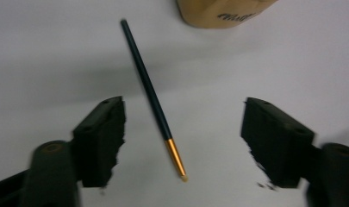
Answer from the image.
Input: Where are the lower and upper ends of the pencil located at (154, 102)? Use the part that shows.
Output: (185, 182) and (122, 19)
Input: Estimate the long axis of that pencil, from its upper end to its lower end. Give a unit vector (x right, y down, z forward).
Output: (0.35, 0.93, 0.10)
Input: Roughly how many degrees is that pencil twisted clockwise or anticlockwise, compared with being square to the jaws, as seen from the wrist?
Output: anticlockwise by 21 deg
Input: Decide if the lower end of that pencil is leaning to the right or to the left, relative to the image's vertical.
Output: to the right
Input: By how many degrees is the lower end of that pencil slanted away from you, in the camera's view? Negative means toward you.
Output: 4
